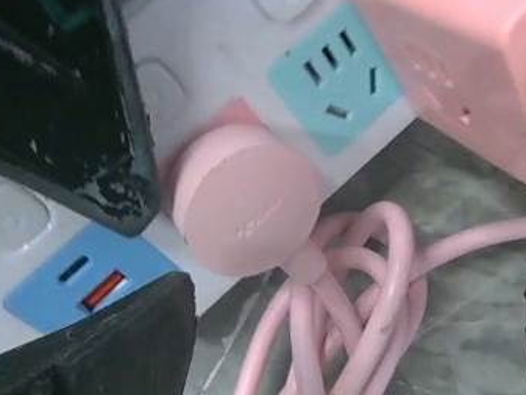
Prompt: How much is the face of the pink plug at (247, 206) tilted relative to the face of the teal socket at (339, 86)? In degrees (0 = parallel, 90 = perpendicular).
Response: 3°

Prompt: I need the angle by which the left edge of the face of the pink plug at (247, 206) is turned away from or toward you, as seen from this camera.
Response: 17° toward

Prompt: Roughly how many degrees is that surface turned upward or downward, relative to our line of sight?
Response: 21° down

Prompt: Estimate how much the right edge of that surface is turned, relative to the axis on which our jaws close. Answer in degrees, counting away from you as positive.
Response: 27

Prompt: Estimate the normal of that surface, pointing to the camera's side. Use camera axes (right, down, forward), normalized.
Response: [0.29, 0.33, -0.90]

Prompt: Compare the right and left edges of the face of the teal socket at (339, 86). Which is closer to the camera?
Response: left

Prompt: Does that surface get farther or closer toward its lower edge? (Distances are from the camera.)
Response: farther

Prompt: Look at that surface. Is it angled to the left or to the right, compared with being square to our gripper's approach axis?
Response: right

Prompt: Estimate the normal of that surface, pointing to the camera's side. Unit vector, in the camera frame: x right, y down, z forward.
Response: [0.30, 0.38, -0.88]

